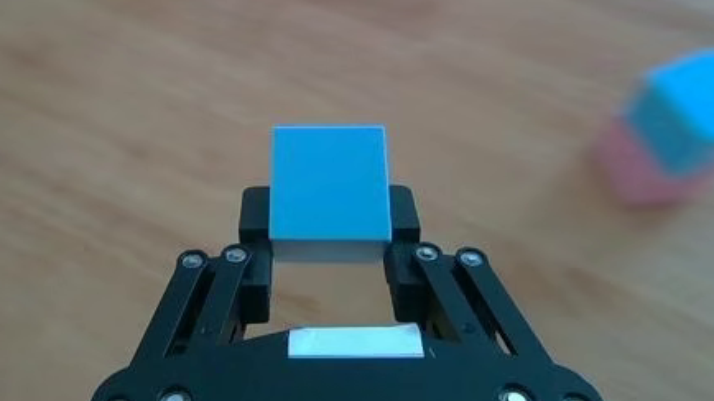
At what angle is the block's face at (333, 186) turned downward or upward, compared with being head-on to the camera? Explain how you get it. Normal (right, down, forward): [0.04, -0.35, -0.94]
Result: 22° up
